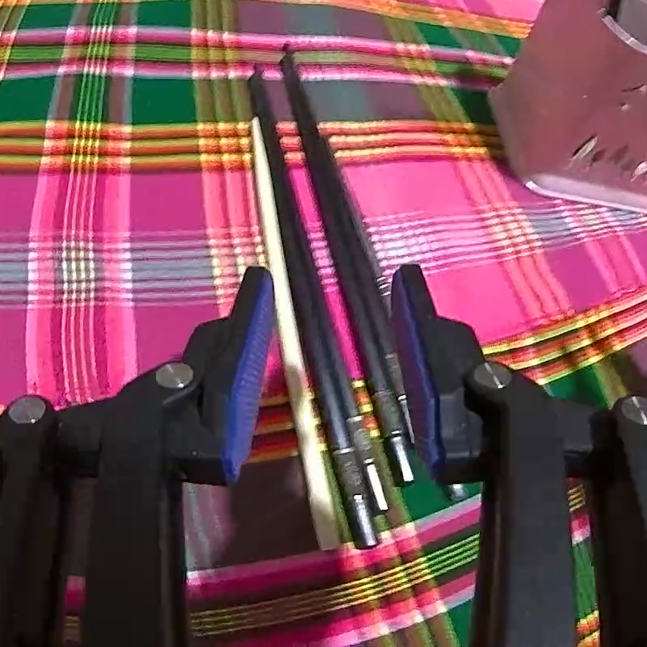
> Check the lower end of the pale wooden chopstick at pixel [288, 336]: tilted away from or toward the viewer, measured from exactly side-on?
Toward
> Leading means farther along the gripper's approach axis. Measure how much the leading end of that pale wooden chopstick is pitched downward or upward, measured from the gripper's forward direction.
34 deg up
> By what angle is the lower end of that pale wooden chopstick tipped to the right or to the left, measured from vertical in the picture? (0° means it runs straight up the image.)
10 deg right
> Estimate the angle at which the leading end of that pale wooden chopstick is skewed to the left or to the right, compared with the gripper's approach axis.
13 deg left
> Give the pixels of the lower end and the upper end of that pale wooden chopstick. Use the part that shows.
[332, 549] and [254, 117]
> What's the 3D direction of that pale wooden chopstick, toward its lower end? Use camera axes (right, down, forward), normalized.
(0.19, 0.92, -0.35)
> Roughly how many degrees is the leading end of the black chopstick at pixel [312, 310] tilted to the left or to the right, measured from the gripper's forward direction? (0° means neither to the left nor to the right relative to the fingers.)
16 deg left
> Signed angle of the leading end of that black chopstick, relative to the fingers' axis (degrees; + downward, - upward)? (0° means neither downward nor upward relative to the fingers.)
-34
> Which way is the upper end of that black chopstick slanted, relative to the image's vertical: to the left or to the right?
Left
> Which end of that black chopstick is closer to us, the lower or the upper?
Lower
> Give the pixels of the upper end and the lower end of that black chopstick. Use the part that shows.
[256, 67] and [376, 546]
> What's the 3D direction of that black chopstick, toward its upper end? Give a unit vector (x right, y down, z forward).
(-0.23, -0.91, 0.35)
